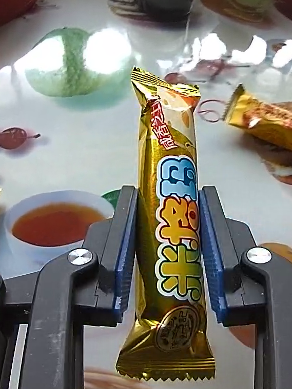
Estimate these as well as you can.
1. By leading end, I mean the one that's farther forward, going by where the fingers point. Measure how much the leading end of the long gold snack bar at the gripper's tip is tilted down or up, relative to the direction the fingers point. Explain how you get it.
Ends: upper (162,67); lower (173,380)
Axis, lower to upper (right, down, forward): x=0.00, y=-0.92, z=0.39
Fingers: x=0.04, y=-0.49, z=0.87
Result: 37 deg up.
